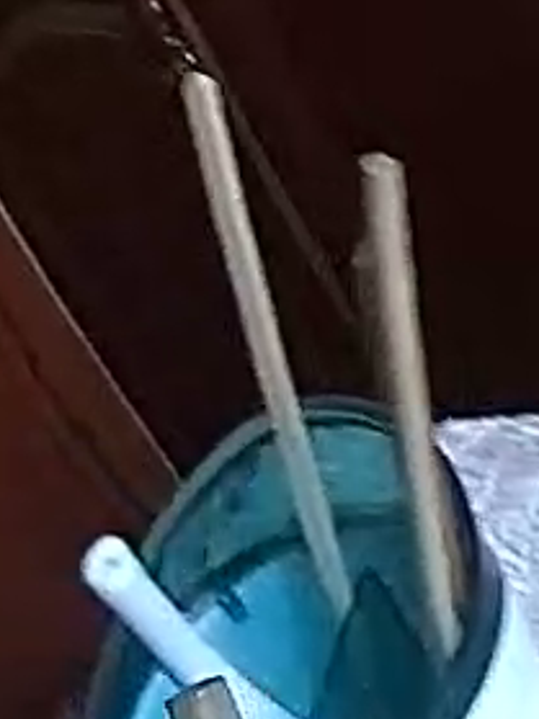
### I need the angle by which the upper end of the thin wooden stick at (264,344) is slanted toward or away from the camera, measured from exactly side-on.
5 deg toward

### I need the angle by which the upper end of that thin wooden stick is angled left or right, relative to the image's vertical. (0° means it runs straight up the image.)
15 deg left

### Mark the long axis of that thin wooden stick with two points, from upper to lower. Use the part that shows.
(197,65) and (348,618)

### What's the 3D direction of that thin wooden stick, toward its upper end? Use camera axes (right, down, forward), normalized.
(-0.29, -0.95, -0.10)

